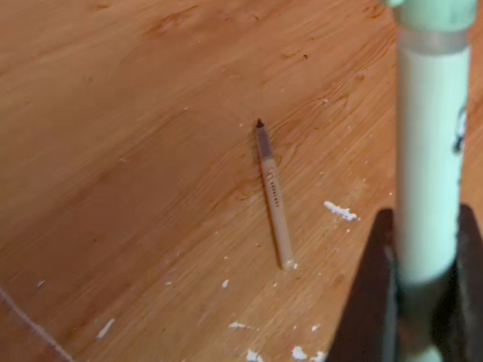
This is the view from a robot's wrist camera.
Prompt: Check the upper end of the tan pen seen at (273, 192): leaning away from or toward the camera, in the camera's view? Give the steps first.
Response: Ends: upper (259, 120); lower (288, 271)
Axis, lower to upper (right, down, forward): [-0.19, -0.85, 0.50]
Result: away

